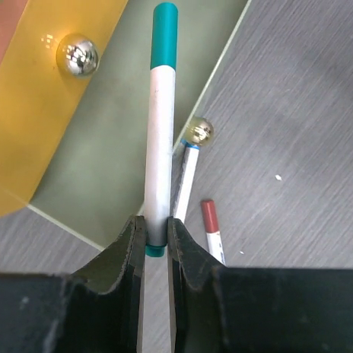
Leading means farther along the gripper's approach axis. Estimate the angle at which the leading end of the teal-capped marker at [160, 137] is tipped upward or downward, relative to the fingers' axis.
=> 43° up
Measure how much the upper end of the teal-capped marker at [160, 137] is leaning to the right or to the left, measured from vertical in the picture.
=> 1° right
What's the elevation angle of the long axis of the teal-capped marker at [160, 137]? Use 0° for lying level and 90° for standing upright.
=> 1°
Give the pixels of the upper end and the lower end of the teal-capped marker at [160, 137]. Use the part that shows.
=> [164, 2] and [157, 256]
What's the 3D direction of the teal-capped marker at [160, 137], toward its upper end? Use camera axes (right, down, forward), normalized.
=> [0.03, -1.00, -0.04]
